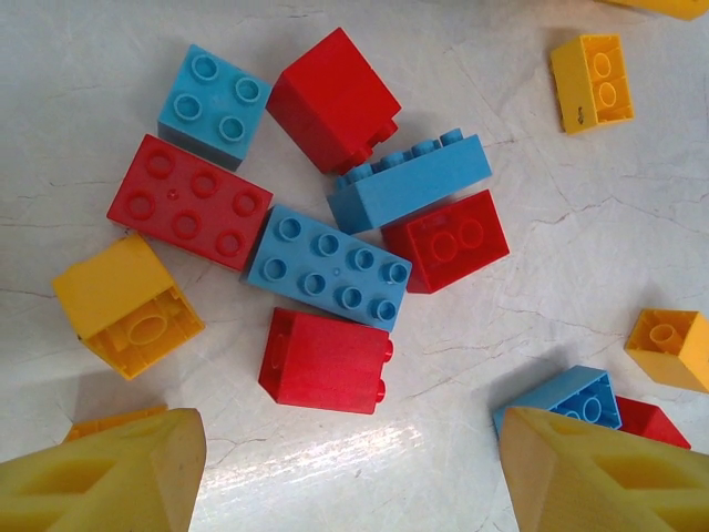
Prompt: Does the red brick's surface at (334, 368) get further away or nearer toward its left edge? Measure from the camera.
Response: nearer

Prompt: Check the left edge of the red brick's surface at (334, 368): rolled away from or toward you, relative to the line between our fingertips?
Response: toward

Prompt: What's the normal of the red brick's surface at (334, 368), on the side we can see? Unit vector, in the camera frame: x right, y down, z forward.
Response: [0.41, -0.03, -0.91]

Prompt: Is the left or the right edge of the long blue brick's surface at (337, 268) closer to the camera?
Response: left

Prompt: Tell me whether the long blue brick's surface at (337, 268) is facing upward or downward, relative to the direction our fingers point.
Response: up

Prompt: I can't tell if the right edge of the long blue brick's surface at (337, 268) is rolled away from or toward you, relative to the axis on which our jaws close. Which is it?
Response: away

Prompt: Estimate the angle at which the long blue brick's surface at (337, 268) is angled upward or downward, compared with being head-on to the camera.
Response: up by 2 degrees

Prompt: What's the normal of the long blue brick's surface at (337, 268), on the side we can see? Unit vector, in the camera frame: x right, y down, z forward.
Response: [0.41, -0.04, -0.91]

